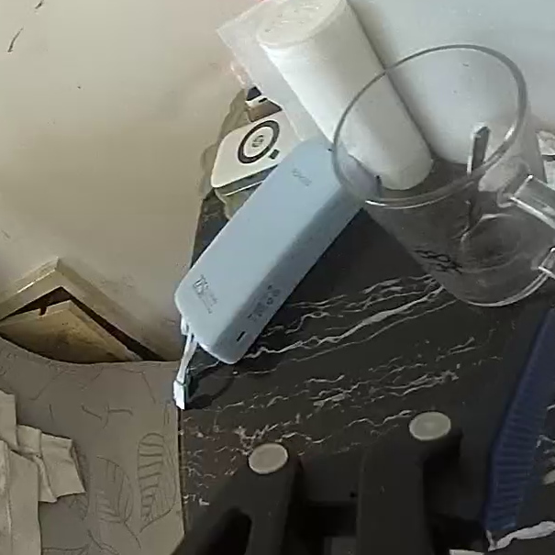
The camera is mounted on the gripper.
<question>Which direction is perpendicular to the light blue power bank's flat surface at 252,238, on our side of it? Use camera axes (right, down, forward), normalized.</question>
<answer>[-0.57, -0.45, -0.69]</answer>
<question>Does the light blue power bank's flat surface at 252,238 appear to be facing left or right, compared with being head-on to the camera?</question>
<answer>Left</answer>
